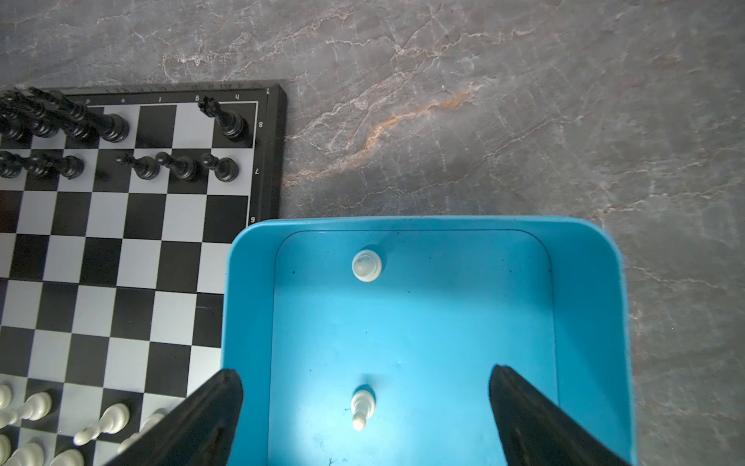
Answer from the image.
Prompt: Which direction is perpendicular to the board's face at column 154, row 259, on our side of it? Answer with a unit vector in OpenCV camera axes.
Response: [-0.09, -0.10, -0.99]

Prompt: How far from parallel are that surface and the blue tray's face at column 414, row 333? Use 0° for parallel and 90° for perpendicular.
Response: 0 degrees

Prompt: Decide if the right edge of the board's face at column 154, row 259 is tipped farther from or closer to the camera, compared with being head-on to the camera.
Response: closer

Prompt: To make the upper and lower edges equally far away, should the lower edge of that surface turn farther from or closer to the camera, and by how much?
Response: turn it 3 degrees farther from the camera

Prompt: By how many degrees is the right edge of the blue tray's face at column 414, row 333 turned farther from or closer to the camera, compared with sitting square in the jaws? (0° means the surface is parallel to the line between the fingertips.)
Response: 7 degrees closer

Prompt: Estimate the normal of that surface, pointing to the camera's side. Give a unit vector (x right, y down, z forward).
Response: [-0.09, -0.09, -0.99]

